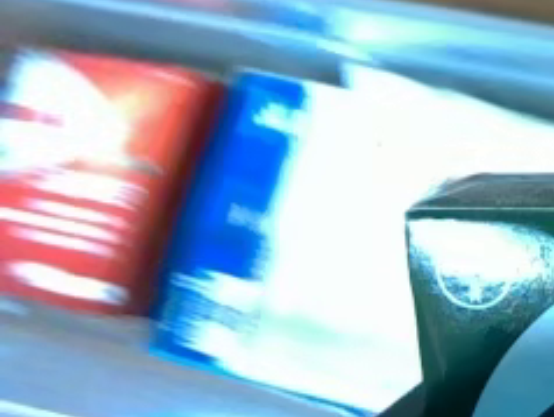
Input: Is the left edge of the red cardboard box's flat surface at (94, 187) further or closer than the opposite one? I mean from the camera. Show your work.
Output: Normal (right, down, forward): x=-0.58, y=-0.19, z=-0.79
Result: Further
